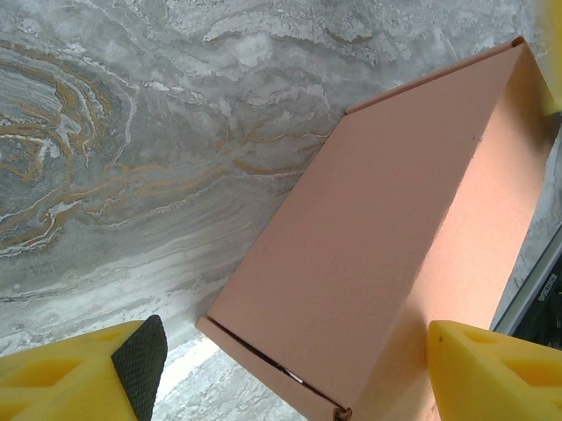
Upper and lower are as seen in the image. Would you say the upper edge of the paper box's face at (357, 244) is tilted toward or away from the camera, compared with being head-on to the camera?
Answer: away from the camera
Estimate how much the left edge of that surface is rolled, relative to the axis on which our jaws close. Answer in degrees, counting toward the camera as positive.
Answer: -41
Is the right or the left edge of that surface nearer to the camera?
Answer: the right edge
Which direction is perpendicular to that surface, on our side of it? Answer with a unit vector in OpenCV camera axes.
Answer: (-0.68, -0.62, -0.39)
